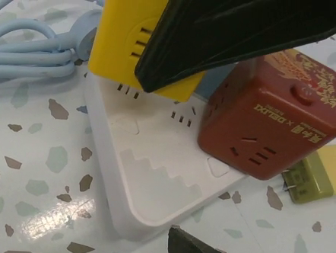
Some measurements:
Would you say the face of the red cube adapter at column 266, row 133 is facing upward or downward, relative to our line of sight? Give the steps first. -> Normal (right, down, forward): (-0.25, 0.65, -0.72)
Result: Down
